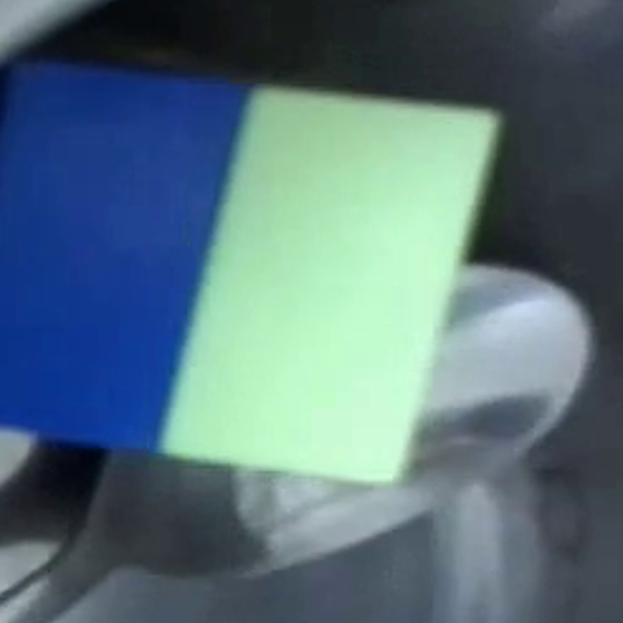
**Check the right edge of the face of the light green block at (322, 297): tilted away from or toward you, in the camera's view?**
away

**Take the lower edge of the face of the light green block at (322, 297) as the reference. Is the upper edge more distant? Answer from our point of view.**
no

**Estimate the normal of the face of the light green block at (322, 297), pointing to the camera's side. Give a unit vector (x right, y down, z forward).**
[0.45, 0.18, -0.87]

